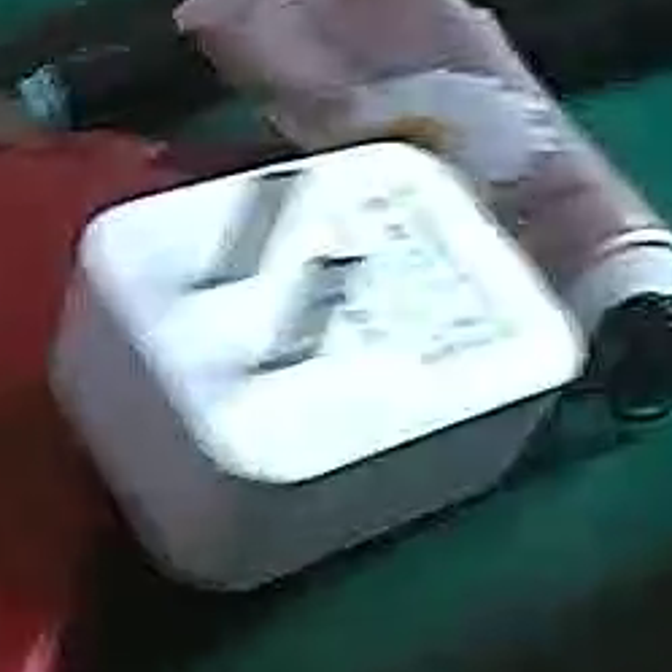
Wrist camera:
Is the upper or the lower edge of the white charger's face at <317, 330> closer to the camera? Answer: The lower edge
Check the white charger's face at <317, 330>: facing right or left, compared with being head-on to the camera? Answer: Right
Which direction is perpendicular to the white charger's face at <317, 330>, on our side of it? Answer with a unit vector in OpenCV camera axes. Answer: [0.30, -0.61, -0.73]
